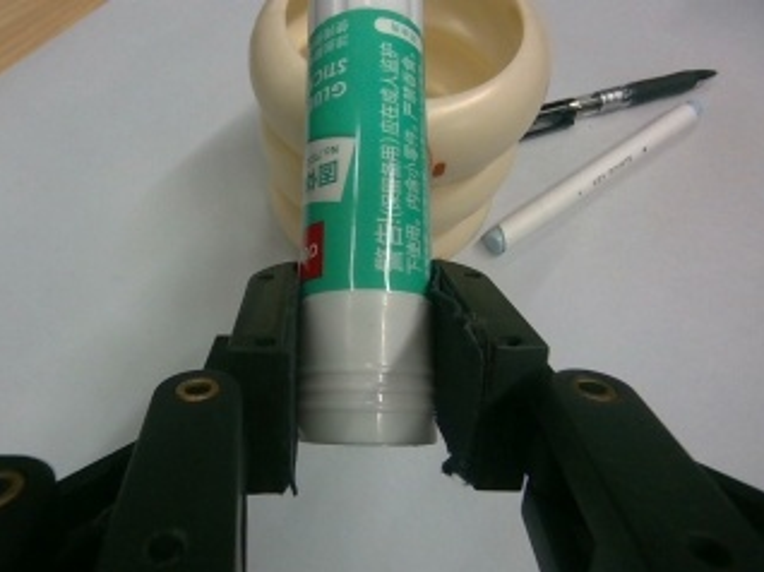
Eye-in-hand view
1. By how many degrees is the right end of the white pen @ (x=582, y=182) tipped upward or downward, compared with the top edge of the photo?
33° up
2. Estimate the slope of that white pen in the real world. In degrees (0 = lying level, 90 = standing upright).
0°
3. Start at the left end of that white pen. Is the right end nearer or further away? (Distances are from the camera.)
Further away
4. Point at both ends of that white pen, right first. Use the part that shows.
(x=699, y=105) and (x=486, y=245)
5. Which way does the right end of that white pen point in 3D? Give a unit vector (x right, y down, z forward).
[0.79, -0.51, 0.35]
